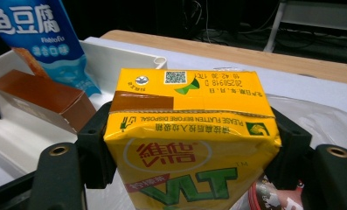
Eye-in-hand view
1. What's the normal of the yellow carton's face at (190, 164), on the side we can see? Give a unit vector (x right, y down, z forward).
x=-0.01, y=0.63, z=-0.78
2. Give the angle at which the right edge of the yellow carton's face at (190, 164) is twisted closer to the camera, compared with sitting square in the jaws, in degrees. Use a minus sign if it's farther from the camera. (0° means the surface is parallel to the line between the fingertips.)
2
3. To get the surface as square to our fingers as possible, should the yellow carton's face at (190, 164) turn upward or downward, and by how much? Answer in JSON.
{"turn": "up", "degrees": 21}
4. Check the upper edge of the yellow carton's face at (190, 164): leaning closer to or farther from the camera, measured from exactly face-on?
closer
